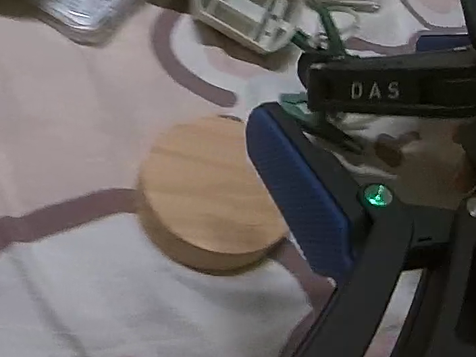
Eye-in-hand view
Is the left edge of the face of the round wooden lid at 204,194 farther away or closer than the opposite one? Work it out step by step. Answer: Normal (right, down, forward): (0.31, -0.45, -0.83)
Result: closer
